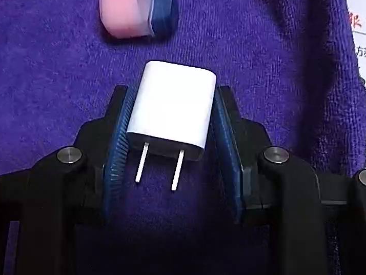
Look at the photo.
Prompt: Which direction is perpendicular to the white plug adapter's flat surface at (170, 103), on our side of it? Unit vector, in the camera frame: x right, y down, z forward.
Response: (0.02, -0.19, -0.98)

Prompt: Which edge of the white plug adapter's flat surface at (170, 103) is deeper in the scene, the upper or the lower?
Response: The upper edge

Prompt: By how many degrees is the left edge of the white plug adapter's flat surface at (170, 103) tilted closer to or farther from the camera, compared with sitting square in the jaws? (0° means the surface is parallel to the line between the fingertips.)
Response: 1 deg farther from the camera

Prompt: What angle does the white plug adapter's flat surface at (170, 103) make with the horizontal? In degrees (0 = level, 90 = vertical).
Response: 3 deg

